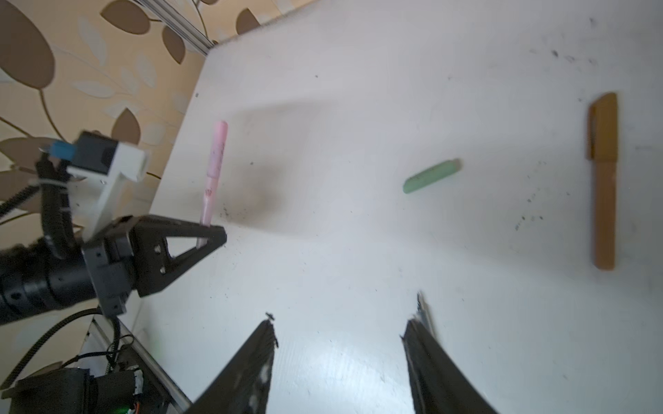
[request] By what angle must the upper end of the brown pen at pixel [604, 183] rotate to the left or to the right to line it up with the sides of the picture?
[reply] 0°
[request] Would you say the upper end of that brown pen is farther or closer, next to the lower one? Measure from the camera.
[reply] farther
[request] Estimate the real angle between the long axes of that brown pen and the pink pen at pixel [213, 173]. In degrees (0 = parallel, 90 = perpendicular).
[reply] 12°
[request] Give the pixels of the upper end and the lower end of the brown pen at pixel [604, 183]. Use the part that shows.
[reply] [603, 94] and [605, 270]
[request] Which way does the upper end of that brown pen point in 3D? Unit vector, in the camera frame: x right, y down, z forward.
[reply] x=0.20, y=-0.97, z=0.14
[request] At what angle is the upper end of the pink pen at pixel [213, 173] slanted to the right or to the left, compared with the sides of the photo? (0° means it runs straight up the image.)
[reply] to the right by 9°
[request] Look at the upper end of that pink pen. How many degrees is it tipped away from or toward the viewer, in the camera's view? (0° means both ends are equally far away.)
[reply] toward the viewer by 1°
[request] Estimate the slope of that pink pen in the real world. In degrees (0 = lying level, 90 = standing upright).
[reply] 12°
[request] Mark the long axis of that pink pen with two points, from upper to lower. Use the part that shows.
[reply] [222, 120] and [205, 225]
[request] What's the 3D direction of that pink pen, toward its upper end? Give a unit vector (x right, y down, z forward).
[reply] x=0.19, y=-0.98, z=-0.06
